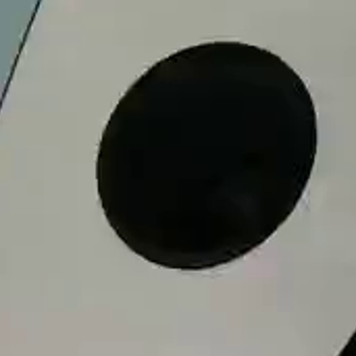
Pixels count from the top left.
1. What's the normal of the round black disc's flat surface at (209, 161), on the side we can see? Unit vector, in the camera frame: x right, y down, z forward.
[-0.59, 0.07, -0.81]
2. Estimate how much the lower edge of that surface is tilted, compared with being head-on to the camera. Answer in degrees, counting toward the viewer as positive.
-3
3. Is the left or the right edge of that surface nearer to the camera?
right
